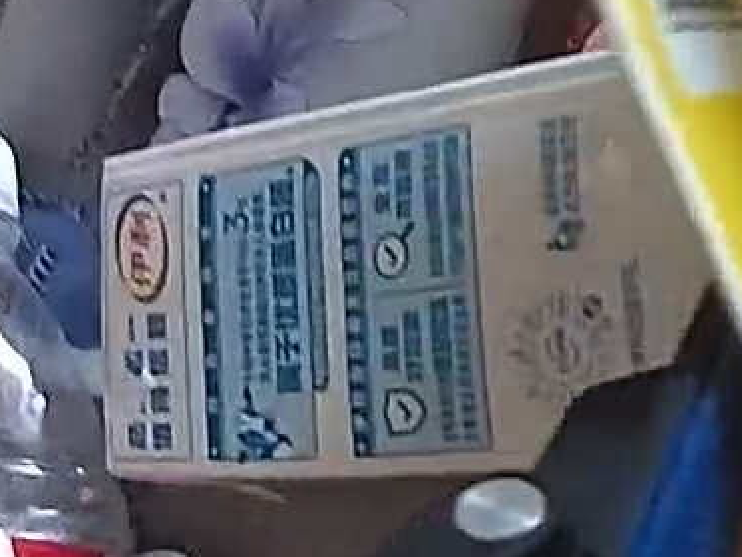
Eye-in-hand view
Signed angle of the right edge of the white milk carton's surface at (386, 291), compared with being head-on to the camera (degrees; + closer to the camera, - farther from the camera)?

37

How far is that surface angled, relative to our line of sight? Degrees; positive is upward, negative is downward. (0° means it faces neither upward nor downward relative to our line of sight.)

8

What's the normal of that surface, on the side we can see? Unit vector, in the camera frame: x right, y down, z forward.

[-0.61, -0.12, -0.78]

